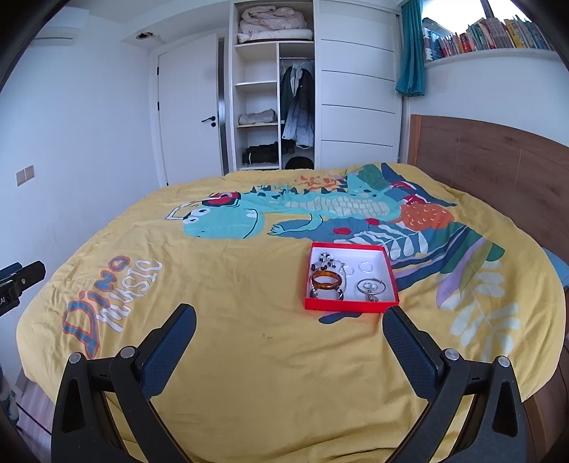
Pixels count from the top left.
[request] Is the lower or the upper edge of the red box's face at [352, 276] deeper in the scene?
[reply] Upper
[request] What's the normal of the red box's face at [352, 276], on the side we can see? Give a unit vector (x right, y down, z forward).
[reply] [-0.02, -0.86, -0.52]
